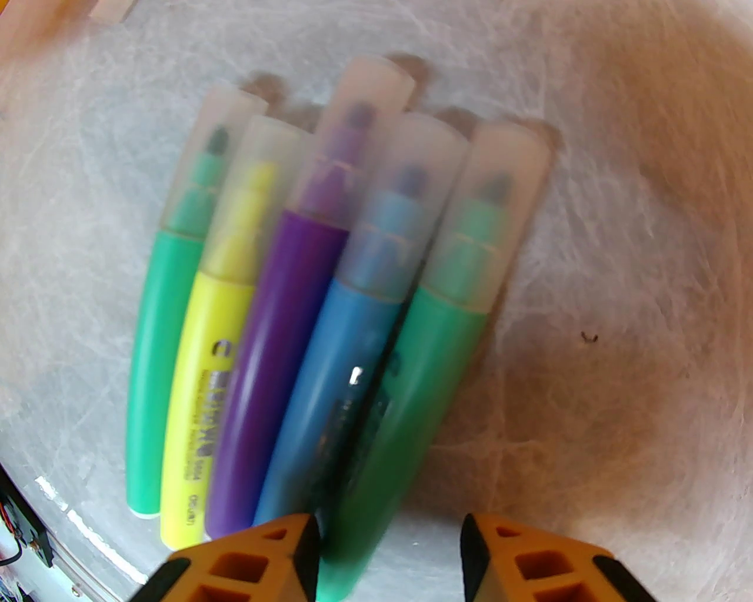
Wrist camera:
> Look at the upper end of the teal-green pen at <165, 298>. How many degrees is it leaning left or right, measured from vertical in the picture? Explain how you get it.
Ends: upper <235, 88>; lower <143, 517>
Result: 12 degrees right.
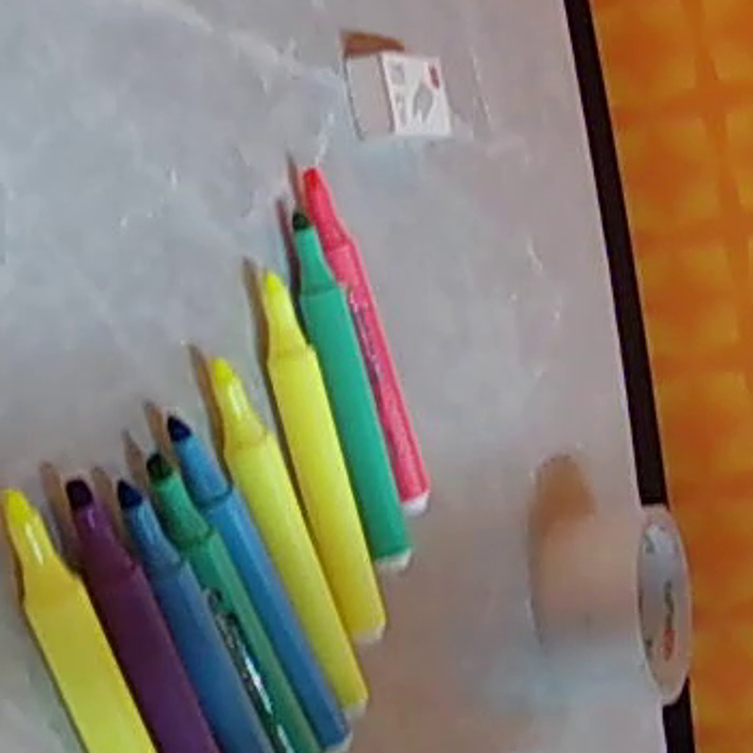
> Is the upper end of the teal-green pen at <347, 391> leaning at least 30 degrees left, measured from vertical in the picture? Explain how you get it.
Ends: upper <297, 214>; lower <396, 567>
Result: No.
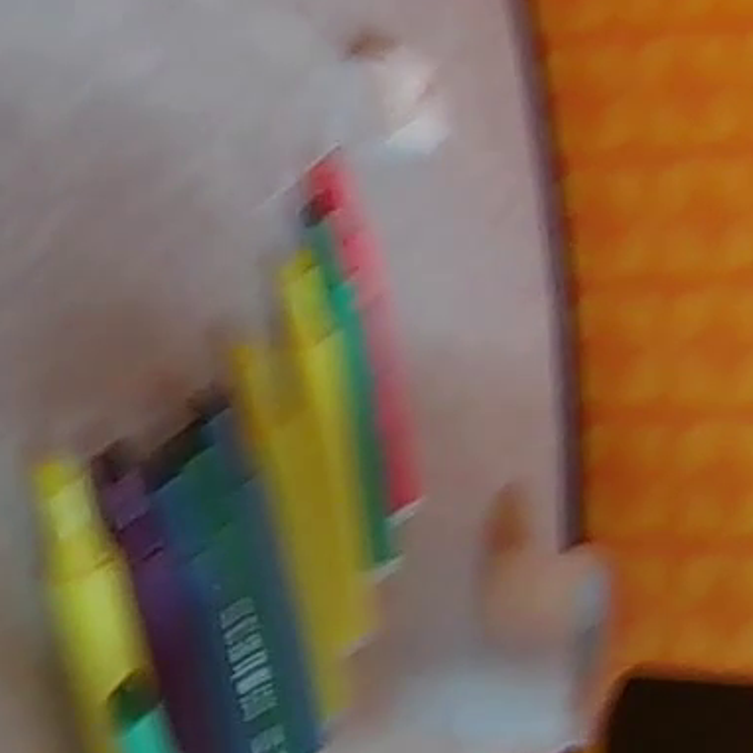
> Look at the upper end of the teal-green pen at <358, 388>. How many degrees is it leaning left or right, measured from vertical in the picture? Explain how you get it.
Ends: upper <321, 211>; lower <386, 567>
Result: 10 degrees left.
